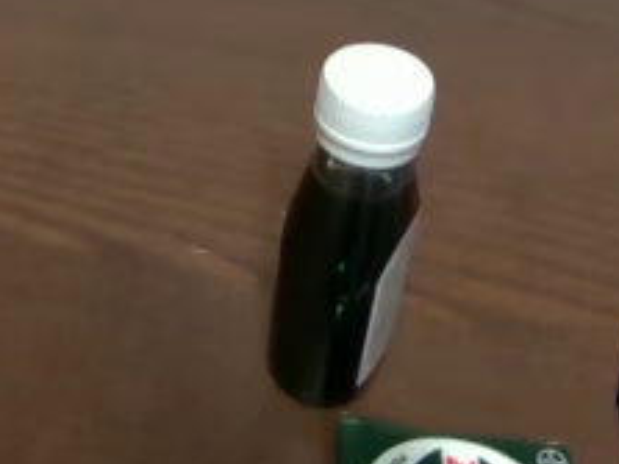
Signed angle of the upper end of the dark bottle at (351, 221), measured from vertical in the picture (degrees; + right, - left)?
13
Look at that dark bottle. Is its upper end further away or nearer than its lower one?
Nearer
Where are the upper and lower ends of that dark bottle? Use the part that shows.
(391, 47) and (308, 404)
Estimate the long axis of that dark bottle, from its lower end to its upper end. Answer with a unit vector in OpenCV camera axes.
[0.17, -0.78, -0.60]
